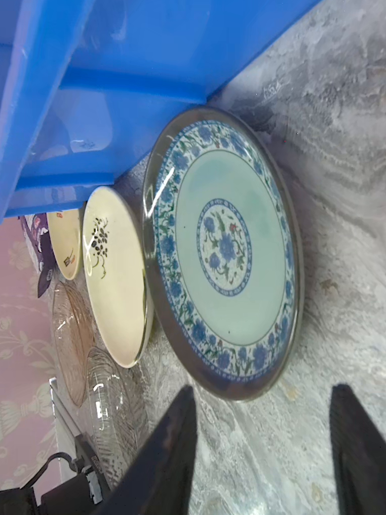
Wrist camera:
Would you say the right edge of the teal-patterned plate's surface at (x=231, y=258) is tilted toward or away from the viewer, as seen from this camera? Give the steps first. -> Normal (right, down, forward): x=-0.86, y=0.14, z=-0.50
Result: Toward.
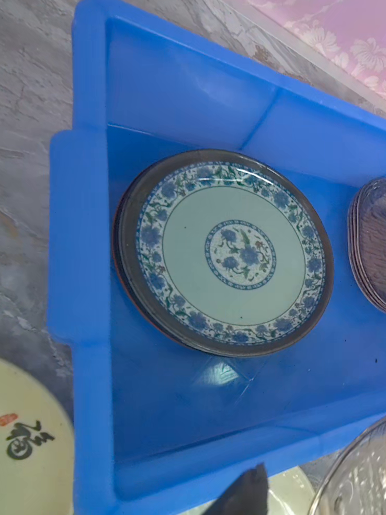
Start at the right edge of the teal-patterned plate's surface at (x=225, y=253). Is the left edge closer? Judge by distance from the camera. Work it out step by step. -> Normal (right, down, forward): x=0.27, y=-0.32, z=-0.91
Result: Yes.
